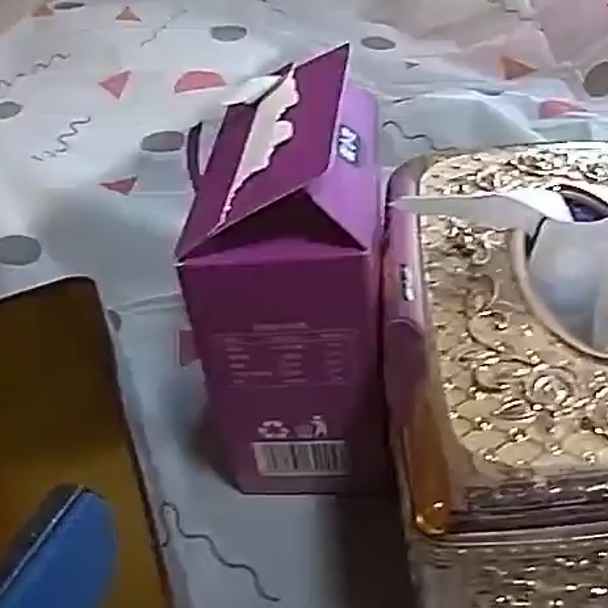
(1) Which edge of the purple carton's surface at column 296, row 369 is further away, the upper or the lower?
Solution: lower
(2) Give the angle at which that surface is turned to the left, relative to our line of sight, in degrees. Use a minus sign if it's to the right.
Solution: 5
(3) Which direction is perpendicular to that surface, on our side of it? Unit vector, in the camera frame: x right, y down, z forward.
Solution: (-0.06, 0.64, -0.77)
